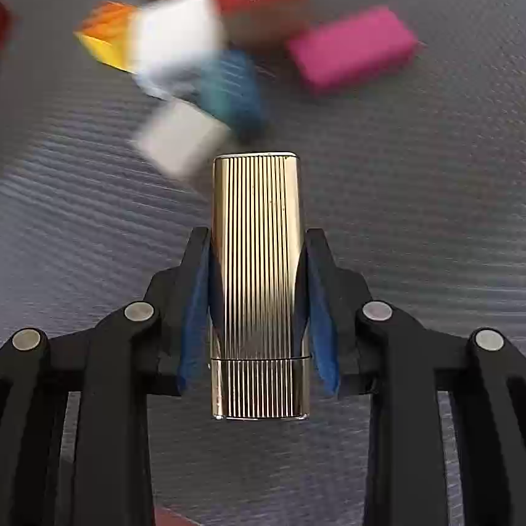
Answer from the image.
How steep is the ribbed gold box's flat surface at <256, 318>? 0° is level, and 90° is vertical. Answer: 10 degrees
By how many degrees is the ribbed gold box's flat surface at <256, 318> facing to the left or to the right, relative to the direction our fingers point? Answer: to the left by 4 degrees
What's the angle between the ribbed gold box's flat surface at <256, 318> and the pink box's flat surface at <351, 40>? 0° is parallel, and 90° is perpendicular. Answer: 9 degrees
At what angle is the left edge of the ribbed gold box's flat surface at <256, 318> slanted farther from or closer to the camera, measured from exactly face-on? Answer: farther from the camera by 3 degrees
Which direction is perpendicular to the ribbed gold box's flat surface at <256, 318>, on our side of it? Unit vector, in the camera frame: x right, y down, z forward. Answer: x=-0.04, y=-0.09, z=-1.00
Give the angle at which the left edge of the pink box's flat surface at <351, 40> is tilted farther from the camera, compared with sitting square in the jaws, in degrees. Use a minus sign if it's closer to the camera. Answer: 12
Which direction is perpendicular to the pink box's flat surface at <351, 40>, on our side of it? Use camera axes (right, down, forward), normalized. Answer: x=-0.19, y=-0.05, z=-0.98
